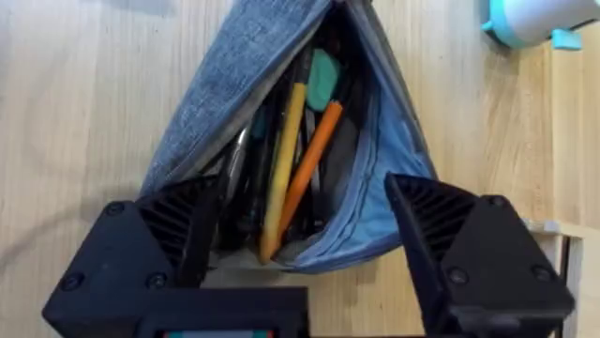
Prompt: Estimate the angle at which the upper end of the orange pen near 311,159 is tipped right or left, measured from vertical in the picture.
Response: right by 25°

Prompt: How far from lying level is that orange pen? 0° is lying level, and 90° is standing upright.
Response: 10°

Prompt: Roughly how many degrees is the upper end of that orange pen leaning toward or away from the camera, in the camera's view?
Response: away by 4°

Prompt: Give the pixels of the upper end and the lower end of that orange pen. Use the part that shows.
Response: 347,78 and 274,238

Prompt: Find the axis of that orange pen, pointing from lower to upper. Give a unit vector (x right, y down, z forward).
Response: [0.42, -0.91, 0.02]

